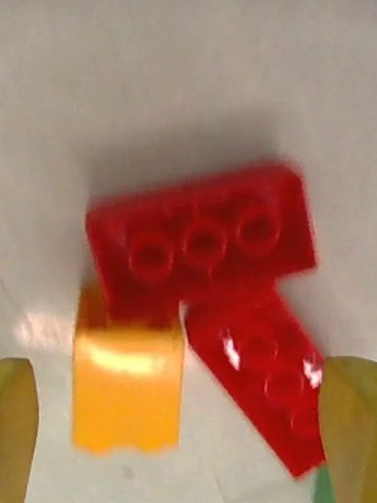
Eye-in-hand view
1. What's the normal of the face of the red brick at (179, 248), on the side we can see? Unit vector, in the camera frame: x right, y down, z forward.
[0.15, 0.31, -0.94]
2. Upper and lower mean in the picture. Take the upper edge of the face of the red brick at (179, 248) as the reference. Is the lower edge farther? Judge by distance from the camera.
Yes.
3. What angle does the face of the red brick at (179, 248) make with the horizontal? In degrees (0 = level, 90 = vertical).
5 degrees.
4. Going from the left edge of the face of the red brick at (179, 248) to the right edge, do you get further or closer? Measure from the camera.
Further.
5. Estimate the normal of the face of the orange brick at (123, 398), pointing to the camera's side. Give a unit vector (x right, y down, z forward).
[0.10, 0.39, -0.92]
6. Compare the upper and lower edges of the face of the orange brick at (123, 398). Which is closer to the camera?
The upper edge.
